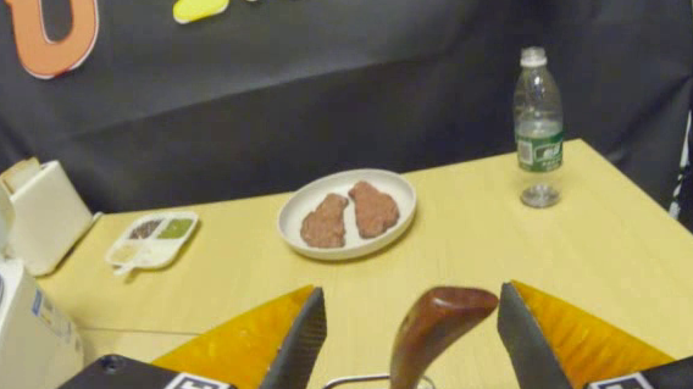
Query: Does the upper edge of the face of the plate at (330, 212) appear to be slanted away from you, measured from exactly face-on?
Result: Yep.
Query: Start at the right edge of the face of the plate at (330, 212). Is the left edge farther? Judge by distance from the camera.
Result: Yep.
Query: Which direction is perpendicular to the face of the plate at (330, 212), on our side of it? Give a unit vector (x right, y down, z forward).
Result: (-0.28, -0.78, -0.56)
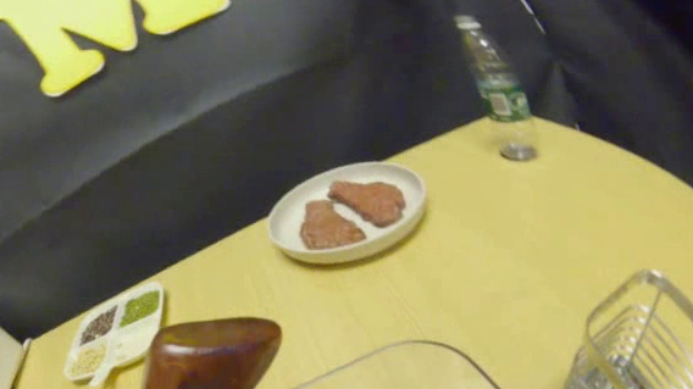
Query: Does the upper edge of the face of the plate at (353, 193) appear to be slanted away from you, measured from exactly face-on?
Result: Yep.
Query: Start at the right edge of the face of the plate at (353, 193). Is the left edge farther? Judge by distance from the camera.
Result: Yep.
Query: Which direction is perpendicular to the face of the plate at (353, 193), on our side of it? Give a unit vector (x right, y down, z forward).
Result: (-0.31, -0.78, -0.54)
